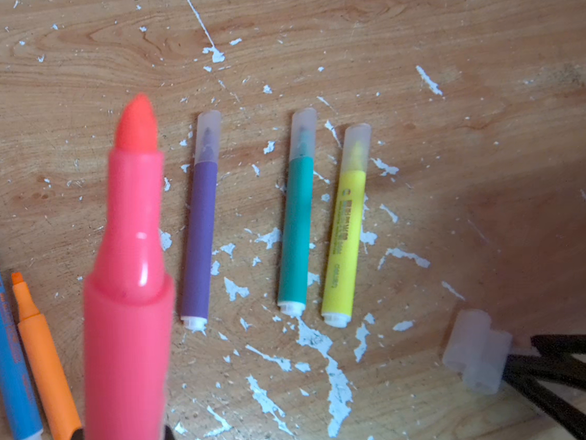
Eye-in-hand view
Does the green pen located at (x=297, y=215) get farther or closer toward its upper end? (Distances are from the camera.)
Farther.
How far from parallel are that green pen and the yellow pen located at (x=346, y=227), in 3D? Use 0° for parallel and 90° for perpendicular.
6 degrees.
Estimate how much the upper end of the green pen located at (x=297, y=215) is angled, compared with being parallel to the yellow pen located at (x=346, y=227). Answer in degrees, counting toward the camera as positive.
4
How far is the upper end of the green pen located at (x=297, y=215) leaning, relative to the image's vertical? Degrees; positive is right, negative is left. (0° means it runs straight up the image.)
4
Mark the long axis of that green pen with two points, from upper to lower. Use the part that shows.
(x=304, y=108) and (x=291, y=316)
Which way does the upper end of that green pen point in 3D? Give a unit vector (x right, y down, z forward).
[0.04, -0.92, 0.39]
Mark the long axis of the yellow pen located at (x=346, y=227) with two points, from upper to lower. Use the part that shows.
(x=358, y=123) and (x=334, y=326)
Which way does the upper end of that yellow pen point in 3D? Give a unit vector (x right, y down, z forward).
[0.13, -0.89, 0.45]
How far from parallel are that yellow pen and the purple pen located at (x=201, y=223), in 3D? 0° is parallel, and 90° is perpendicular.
10 degrees.
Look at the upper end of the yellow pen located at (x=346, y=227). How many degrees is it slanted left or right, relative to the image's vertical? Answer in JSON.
{"direction": "right", "degrees": 7}
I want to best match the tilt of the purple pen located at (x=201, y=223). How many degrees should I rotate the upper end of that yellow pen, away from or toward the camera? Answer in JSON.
{"turn": "toward", "degrees": 8}
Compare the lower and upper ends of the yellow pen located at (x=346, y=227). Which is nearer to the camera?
Lower.
